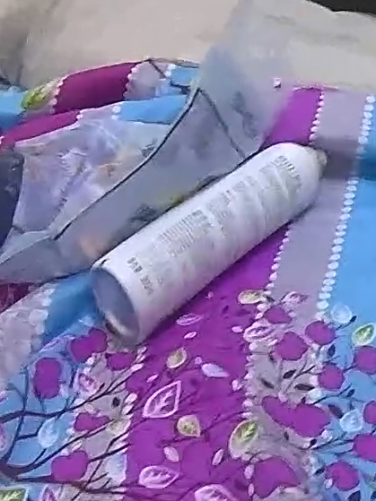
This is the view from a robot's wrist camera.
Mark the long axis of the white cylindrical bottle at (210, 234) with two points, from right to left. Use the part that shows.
(320, 152) and (107, 323)
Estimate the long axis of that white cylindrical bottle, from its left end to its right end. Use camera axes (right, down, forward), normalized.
[0.69, -0.50, 0.52]
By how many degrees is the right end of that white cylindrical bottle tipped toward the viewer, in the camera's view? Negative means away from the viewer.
-35
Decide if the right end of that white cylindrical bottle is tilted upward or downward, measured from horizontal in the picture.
up
